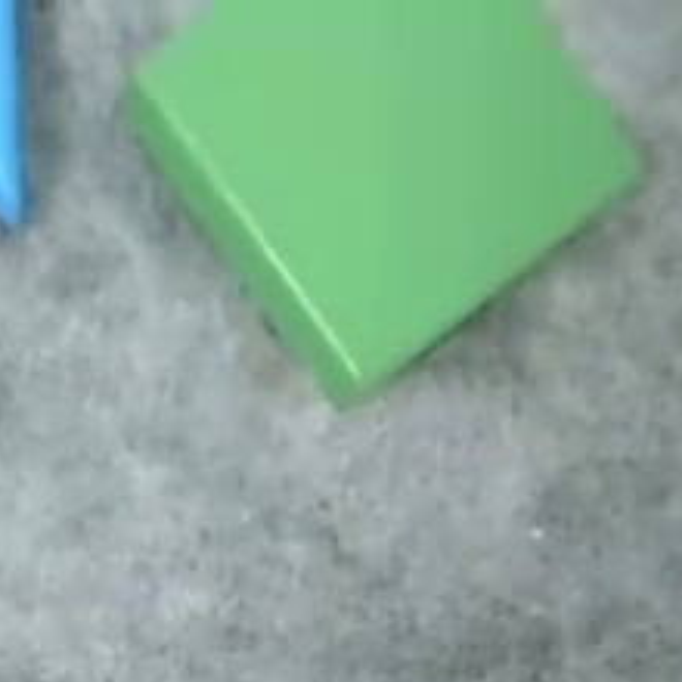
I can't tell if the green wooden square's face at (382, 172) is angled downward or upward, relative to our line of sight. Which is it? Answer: up
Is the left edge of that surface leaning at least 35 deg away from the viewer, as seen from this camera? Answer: no
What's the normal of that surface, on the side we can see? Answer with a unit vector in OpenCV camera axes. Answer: x=0.25, y=-0.21, z=-0.94
